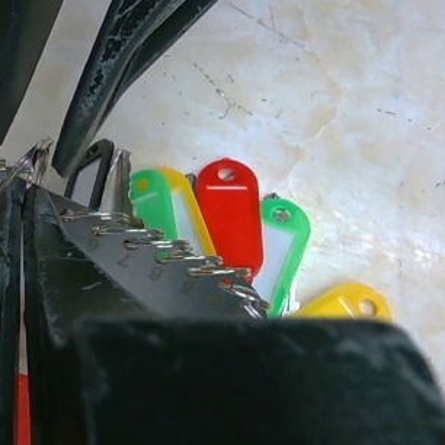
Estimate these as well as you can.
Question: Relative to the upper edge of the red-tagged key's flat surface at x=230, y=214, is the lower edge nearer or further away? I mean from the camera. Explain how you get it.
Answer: Normal (right, down, forward): x=0.14, y=-0.33, z=-0.93
Result: nearer

